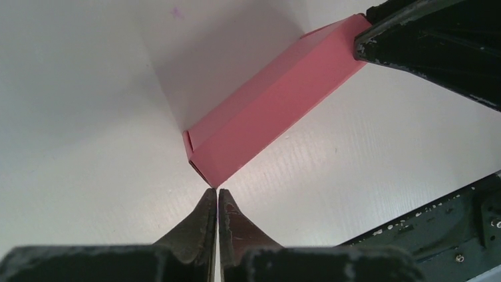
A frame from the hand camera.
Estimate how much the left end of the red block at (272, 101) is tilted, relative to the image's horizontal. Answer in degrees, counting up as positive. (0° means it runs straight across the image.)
-39
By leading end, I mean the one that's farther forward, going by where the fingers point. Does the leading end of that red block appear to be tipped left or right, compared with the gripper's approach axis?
Right
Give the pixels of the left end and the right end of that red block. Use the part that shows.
(193, 166) and (368, 22)
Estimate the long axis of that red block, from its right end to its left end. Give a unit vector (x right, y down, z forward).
x=-0.77, y=0.63, z=-0.05
